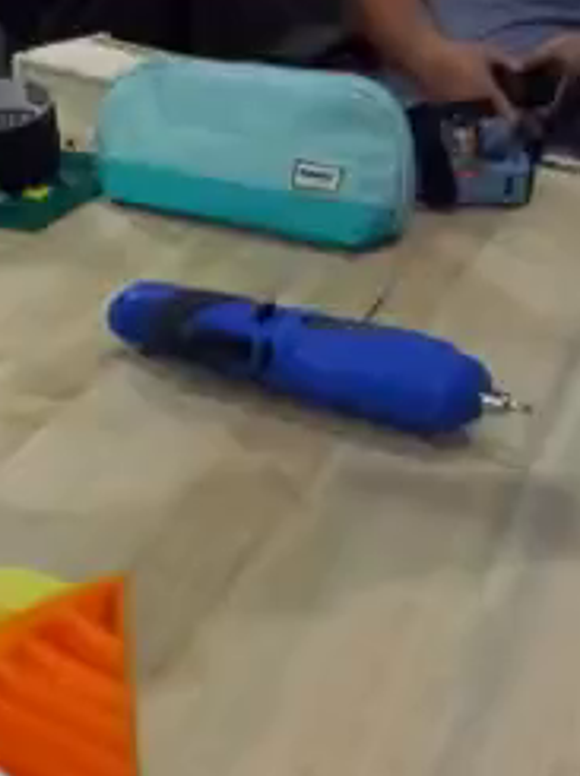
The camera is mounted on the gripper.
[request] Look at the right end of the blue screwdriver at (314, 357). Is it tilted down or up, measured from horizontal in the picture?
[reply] down
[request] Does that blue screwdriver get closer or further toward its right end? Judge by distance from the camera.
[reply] closer
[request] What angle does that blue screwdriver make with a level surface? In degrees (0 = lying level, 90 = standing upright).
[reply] 1 degree
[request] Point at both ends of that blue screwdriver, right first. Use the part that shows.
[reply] (526, 415) and (110, 302)
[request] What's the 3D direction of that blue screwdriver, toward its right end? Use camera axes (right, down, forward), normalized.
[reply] x=0.87, y=0.26, z=-0.43
